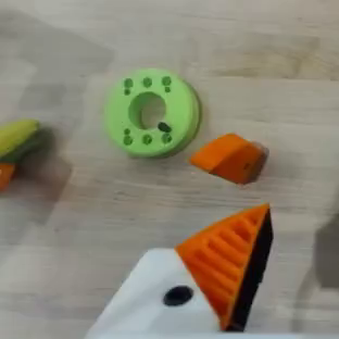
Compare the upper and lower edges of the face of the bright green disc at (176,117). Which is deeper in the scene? upper
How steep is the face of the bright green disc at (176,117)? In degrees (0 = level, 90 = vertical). 1°
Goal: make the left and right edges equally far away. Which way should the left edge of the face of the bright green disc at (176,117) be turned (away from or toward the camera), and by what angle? turn it toward the camera by 26°
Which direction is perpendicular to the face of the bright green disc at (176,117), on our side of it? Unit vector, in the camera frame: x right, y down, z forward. [-0.44, -0.15, -0.89]
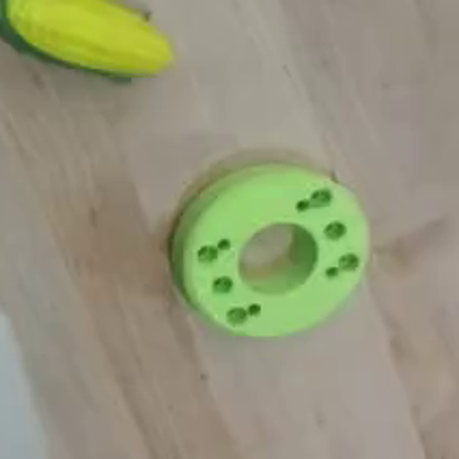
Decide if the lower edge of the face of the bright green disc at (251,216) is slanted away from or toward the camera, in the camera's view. away
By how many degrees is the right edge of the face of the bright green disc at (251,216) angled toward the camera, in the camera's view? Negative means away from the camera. -29
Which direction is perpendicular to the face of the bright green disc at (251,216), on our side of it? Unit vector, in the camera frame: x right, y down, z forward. [0.45, 0.31, -0.84]
